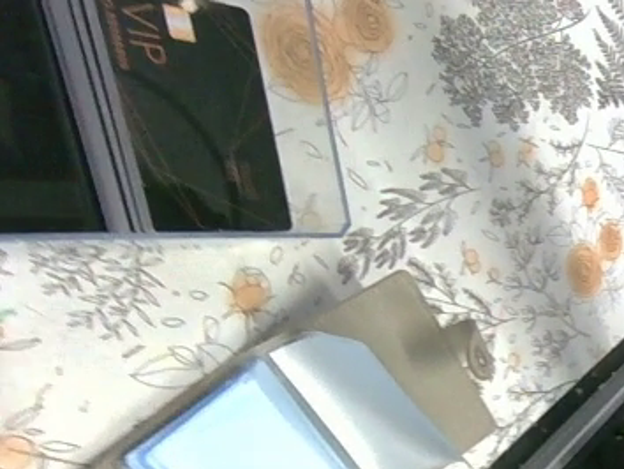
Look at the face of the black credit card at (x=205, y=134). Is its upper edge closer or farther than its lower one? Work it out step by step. Normal (right, down, forward): [0.56, -0.09, -0.82]
Result: farther
